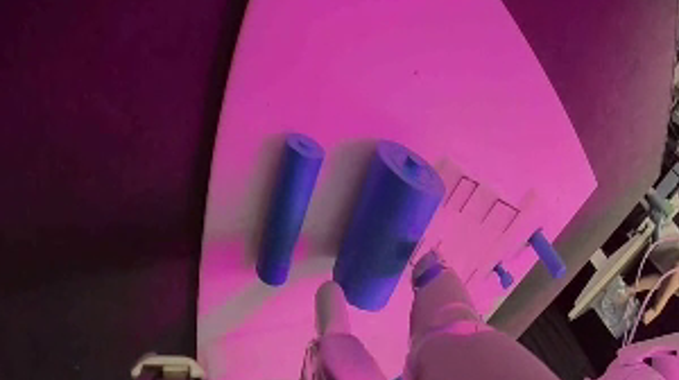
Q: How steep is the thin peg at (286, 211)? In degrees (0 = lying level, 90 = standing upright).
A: 0°
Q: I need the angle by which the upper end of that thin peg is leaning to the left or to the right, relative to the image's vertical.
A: right by 17°
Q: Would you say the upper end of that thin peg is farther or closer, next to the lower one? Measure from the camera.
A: closer
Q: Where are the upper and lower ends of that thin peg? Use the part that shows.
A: (310, 139) and (266, 284)
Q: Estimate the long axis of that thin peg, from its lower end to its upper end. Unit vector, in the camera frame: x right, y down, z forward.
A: (0.41, -0.82, -0.41)
